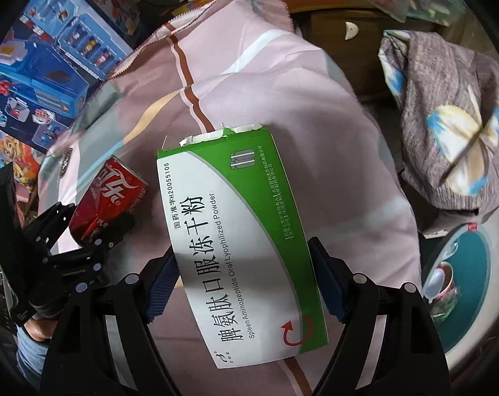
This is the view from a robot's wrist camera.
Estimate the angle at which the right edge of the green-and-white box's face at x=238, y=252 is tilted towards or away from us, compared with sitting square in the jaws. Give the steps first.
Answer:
Normal (right, down, forward): [0.04, -0.17, -0.98]
Line between the fingertips: [1.00, 0.00, 0.02]
Result: 1 deg away
